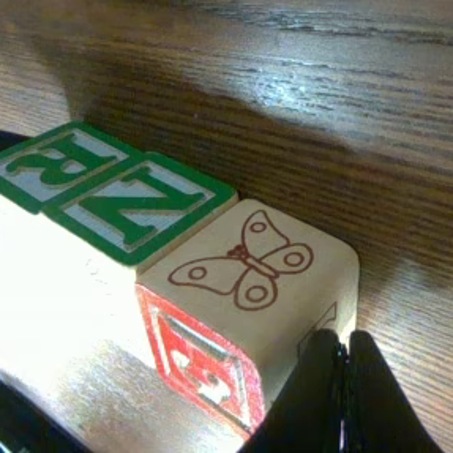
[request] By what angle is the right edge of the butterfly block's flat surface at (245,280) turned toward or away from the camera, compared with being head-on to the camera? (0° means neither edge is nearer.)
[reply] 5 degrees toward
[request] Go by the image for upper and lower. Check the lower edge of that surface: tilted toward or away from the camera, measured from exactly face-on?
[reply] toward
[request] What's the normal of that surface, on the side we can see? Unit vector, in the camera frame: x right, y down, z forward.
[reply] x=-0.08, y=-0.74, z=-0.67
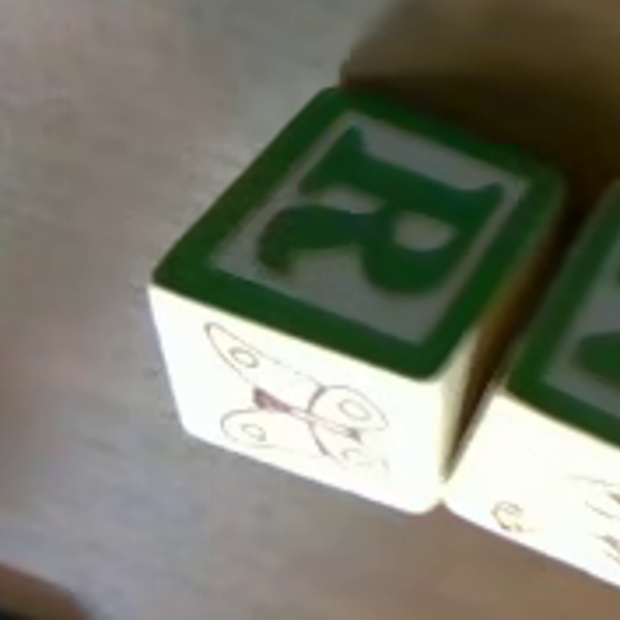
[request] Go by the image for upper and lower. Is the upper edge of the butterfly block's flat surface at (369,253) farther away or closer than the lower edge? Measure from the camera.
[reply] farther away
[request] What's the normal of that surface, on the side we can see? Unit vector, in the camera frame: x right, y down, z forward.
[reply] x=-0.09, y=-0.49, z=-0.87
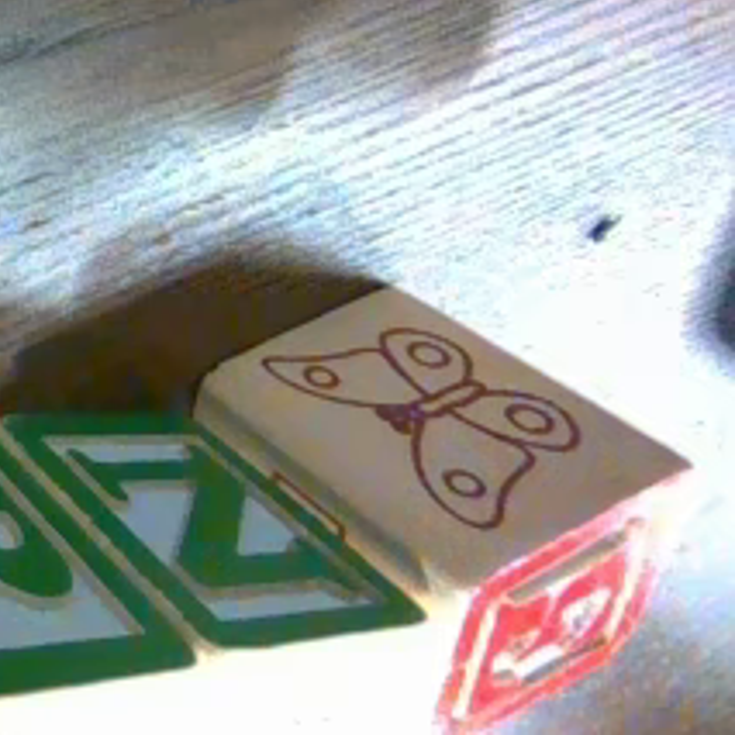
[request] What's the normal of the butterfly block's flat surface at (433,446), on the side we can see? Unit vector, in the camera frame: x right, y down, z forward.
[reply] x=0.27, y=-0.71, z=-0.65
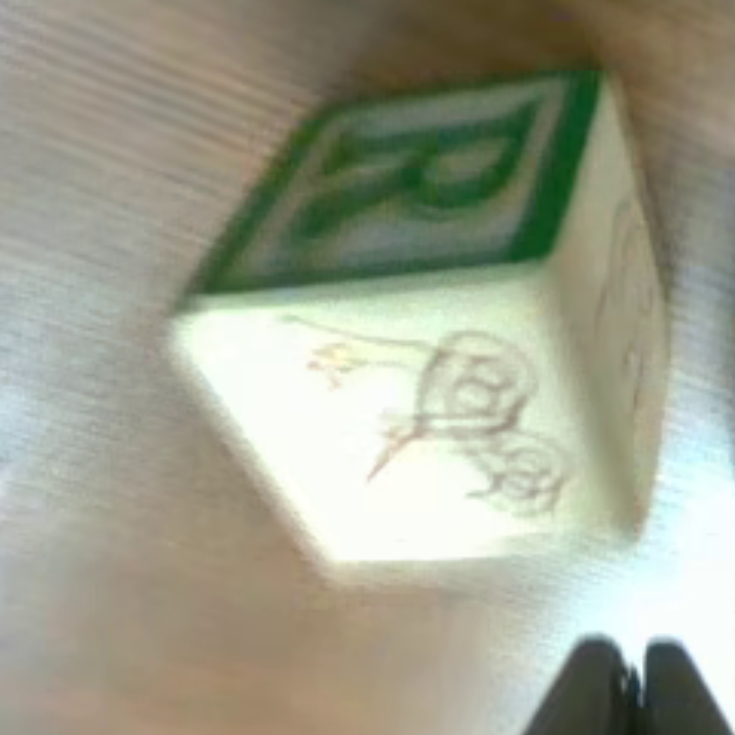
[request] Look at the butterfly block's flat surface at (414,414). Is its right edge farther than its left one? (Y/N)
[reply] N
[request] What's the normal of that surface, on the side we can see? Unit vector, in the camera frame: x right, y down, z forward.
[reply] x=-0.28, y=0.65, z=-0.71
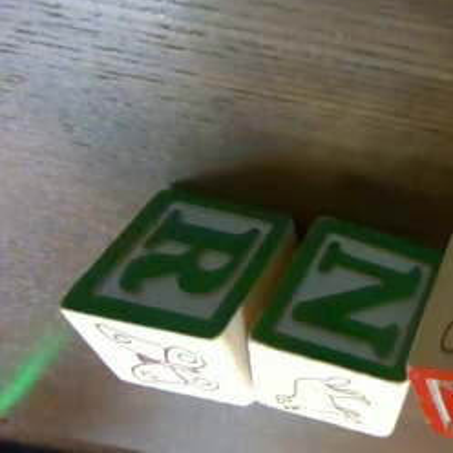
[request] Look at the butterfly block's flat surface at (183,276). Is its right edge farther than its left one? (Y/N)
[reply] N
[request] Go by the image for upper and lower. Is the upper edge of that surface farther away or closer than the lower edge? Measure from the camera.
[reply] farther away
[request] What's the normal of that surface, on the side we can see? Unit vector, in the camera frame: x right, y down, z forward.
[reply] x=-0.26, y=-0.57, z=-0.78
